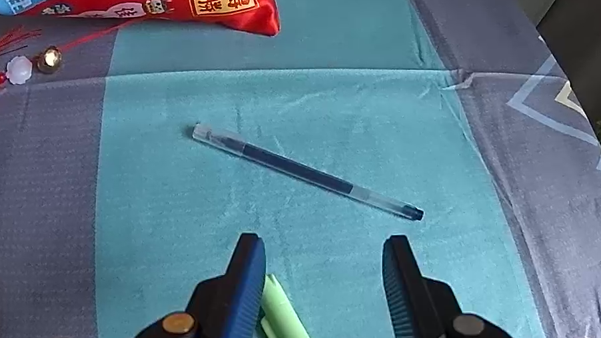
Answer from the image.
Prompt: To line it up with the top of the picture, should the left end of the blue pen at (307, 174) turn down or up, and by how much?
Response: Turn it down by 21°

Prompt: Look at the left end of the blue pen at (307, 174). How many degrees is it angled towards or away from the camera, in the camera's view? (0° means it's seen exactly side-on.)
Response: Towards by 2°

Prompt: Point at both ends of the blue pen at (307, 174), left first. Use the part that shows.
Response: (193, 129) and (422, 217)

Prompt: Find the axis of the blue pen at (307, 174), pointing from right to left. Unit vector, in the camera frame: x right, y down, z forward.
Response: (-0.93, -0.36, -0.02)

